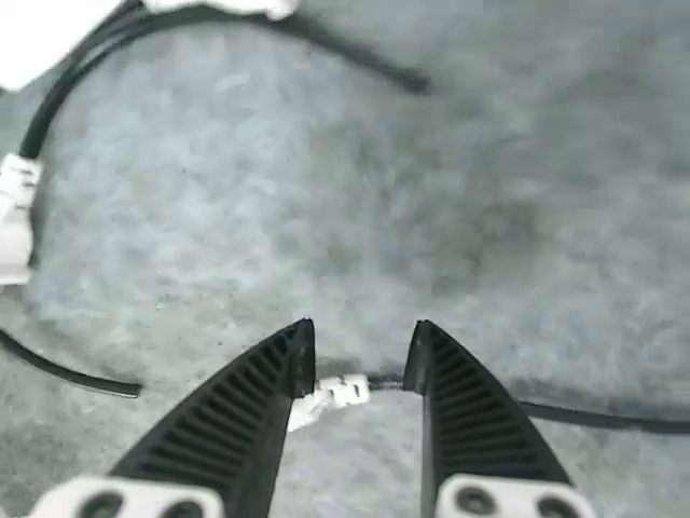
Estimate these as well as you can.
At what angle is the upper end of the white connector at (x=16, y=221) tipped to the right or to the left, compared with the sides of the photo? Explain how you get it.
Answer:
Ends: upper (x=19, y=155); lower (x=12, y=286)
Result: right by 3°
